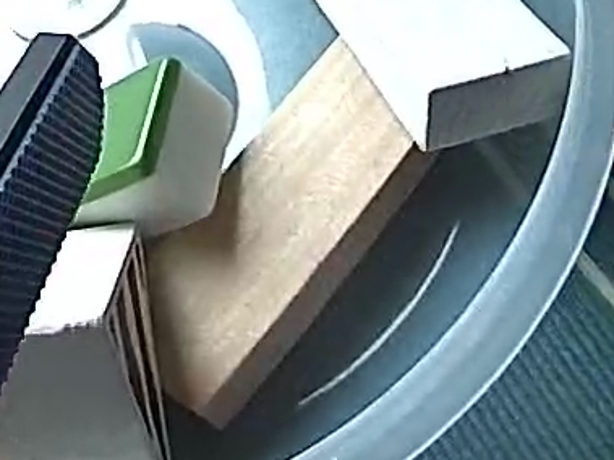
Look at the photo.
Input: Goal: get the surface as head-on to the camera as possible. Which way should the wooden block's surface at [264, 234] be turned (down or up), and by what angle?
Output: turn it 26 degrees down
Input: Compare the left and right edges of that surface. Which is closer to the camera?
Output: the right edge
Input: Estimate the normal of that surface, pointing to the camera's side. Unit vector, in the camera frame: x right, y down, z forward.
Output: [-0.21, -0.42, -0.88]
